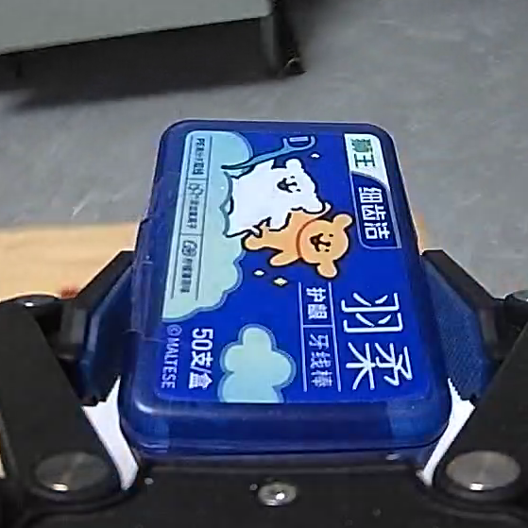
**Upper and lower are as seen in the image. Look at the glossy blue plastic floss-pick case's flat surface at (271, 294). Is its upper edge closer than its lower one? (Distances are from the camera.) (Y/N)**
N

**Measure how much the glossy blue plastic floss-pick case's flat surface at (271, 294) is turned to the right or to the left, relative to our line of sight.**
to the right by 1 degree

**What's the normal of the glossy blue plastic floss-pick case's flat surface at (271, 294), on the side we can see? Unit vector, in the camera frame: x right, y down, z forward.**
x=0.01, y=-0.65, z=-0.76

